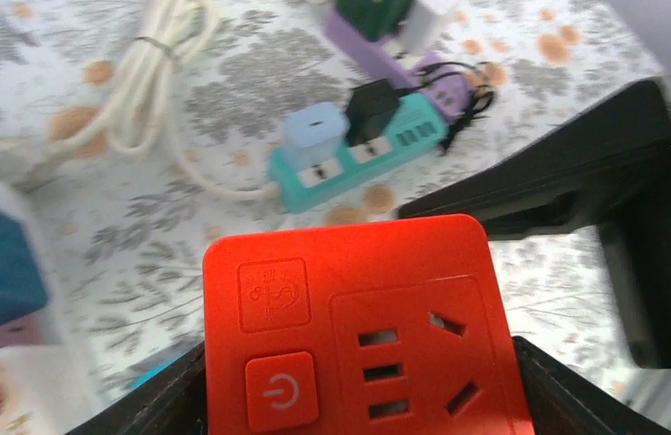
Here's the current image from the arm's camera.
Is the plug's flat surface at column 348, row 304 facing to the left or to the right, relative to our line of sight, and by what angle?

to the right by 7°

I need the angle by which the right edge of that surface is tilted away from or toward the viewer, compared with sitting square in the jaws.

away from the viewer by 10°

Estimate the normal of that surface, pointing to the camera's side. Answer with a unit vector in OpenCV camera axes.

x=0.09, y=-0.30, z=-0.95

